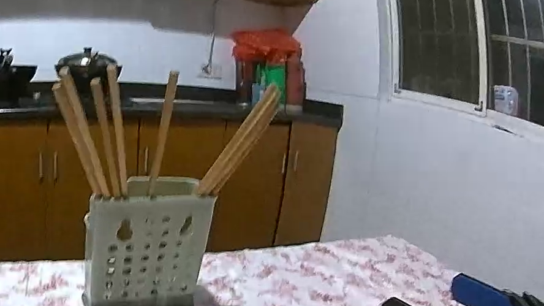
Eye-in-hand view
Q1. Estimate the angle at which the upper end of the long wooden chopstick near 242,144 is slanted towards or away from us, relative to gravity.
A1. Towards us by 5°

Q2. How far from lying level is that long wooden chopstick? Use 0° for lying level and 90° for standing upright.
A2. 59°

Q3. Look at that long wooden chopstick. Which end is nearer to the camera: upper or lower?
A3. The upper end

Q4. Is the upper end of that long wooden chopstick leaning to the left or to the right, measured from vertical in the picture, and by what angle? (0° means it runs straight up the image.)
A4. To the right by 36°

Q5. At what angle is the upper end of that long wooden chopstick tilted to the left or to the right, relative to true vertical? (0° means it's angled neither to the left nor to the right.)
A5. To the right by 30°

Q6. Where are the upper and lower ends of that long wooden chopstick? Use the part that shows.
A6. 280,89 and 201,197

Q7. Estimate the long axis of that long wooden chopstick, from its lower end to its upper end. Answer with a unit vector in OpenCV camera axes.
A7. x=0.63, y=-0.76, z=-0.15

